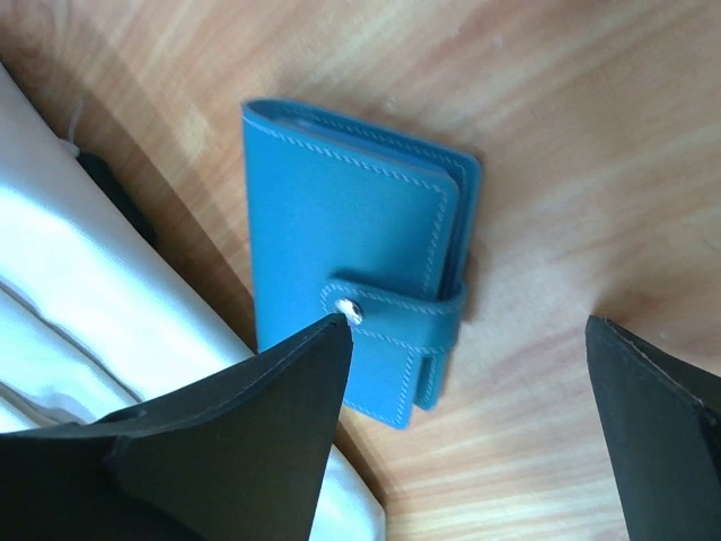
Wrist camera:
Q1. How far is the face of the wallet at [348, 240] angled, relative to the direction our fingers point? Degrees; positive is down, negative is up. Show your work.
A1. Normal (right, down, forward): (-0.53, 0.44, -0.73)
Fingers: (0.15, -0.77, 0.62)
Result: -23

